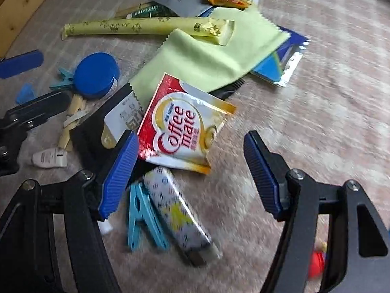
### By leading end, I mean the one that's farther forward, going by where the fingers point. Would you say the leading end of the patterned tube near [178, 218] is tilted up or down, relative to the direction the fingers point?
up

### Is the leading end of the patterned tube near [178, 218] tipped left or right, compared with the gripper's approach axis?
left

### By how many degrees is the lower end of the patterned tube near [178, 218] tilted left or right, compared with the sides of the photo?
30° right

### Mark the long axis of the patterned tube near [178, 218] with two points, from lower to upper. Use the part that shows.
[207, 264] and [152, 168]

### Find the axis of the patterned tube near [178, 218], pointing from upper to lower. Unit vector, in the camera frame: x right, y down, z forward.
[0.48, 0.83, -0.28]

